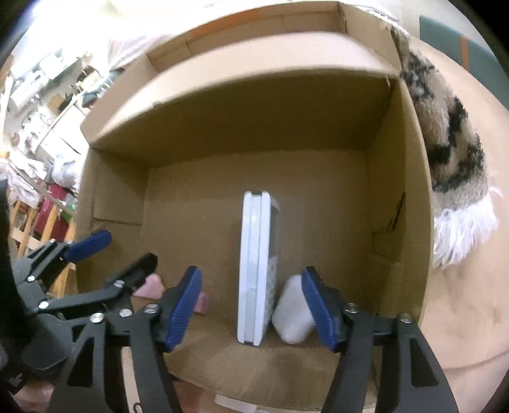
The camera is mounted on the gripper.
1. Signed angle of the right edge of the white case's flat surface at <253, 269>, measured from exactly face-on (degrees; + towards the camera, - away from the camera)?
17
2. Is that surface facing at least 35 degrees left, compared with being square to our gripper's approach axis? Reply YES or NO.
NO
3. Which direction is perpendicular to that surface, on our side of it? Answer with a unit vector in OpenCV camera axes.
(-0.28, -0.14, -0.95)
